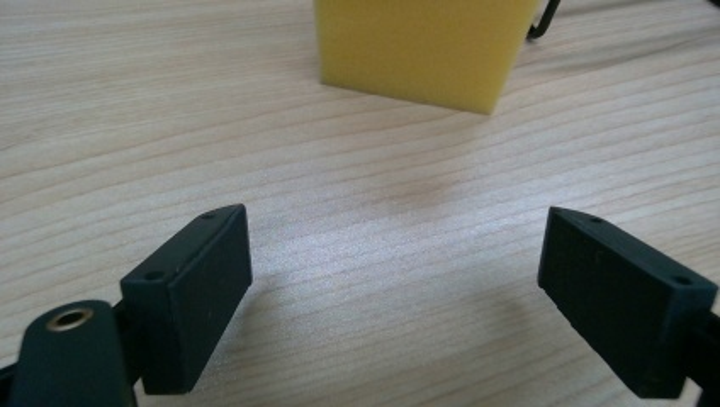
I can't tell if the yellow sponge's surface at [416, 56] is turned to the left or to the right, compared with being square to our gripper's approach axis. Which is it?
to the left
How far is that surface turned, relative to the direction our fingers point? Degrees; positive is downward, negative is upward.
42
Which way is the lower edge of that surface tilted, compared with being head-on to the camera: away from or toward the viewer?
away from the viewer
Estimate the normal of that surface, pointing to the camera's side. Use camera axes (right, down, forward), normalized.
(-0.23, 0.83, -0.50)
